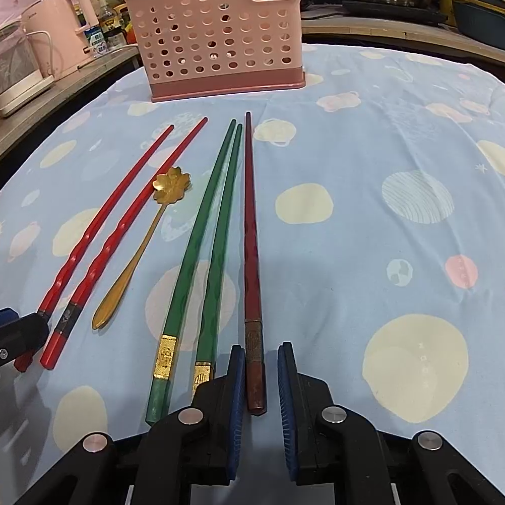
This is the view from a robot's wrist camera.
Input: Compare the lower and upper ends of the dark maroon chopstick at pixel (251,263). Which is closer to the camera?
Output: the lower end
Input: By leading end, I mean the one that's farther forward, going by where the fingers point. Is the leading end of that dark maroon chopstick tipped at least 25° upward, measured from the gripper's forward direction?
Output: yes
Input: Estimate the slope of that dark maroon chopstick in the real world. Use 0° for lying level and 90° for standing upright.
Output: 1°
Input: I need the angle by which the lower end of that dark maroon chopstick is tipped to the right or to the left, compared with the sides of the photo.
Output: to the right by 2°
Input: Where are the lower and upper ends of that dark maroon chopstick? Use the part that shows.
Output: (257,415) and (247,112)
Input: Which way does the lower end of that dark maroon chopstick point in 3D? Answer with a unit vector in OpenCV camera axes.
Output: (0.03, 0.76, -0.66)
